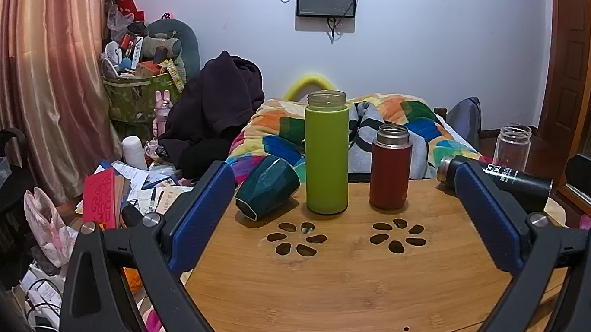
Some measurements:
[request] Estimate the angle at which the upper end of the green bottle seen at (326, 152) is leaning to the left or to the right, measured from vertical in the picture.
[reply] 1° left
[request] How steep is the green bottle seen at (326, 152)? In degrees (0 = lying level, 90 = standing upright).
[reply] 89°
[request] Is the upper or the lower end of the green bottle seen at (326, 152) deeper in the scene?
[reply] Lower
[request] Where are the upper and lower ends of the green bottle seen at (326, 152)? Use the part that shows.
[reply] (326, 90) and (328, 214)
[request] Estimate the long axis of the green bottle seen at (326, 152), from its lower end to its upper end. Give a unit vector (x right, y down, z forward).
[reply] [-0.05, -0.91, -0.42]
